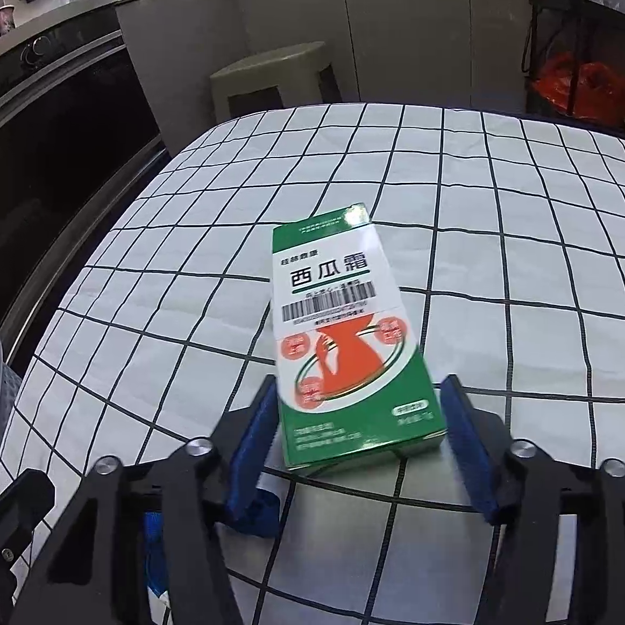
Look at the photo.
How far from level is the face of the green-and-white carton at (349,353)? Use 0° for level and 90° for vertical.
1 degree.
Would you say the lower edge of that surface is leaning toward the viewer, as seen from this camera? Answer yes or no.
Yes.
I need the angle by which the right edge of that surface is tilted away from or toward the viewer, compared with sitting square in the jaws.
8 degrees toward.
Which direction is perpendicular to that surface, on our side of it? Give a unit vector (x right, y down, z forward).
[-0.26, -0.57, -0.78]
